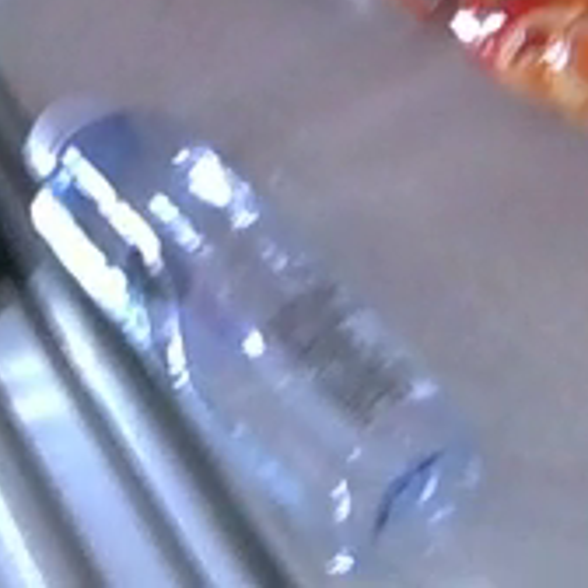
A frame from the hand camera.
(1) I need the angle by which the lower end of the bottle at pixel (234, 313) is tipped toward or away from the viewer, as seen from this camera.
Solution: Toward by 37°
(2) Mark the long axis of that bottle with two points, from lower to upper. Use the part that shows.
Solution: (434, 536) and (50, 106)
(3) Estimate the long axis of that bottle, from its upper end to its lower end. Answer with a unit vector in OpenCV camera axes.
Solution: x=0.59, y=0.58, z=-0.57
